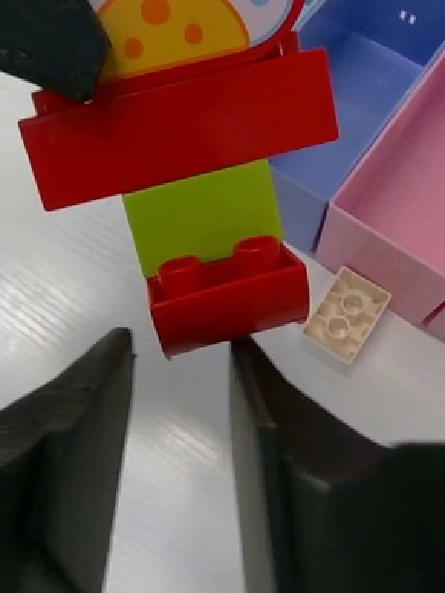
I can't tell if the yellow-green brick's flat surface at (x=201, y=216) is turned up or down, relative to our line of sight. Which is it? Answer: down
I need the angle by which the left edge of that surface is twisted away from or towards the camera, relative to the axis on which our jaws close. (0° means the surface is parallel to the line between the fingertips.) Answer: towards the camera by 7 degrees
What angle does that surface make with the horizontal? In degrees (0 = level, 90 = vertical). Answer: 44 degrees
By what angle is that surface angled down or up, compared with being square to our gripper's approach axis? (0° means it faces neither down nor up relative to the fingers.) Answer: up by 28 degrees
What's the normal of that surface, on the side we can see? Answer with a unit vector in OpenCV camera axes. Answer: x=0.15, y=0.41, z=-0.90
